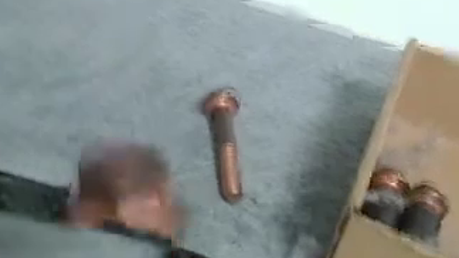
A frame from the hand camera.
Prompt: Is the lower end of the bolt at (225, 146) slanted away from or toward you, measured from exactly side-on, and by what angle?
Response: toward me by 49 degrees

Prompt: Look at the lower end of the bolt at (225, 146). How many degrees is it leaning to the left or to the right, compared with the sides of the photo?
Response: to the right by 8 degrees

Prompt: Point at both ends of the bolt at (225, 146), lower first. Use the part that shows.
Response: (232, 203) and (217, 89)

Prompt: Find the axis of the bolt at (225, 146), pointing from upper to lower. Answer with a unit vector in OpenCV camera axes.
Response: [0.09, 0.63, -0.77]

